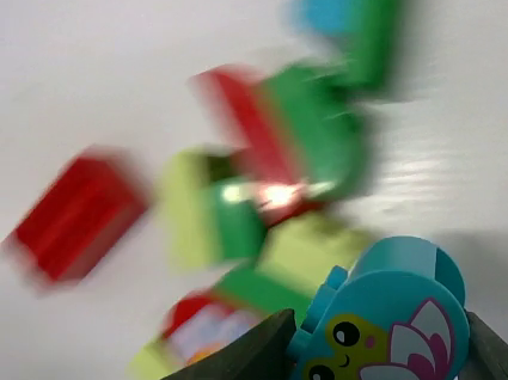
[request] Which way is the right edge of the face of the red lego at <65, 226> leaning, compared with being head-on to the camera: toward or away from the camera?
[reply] Toward the camera.
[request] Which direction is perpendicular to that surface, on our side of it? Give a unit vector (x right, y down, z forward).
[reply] x=-0.43, y=0.02, z=-0.90
